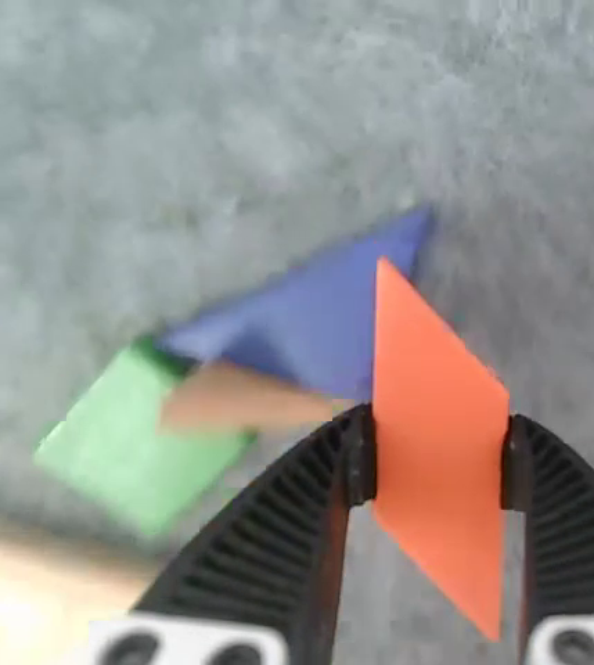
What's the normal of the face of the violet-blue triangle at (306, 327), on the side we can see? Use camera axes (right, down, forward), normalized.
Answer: (-0.20, 0.16, -0.97)
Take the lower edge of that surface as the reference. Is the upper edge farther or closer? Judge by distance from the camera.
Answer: Closer
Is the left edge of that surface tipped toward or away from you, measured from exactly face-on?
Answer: Away
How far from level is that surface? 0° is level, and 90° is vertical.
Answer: 6 degrees
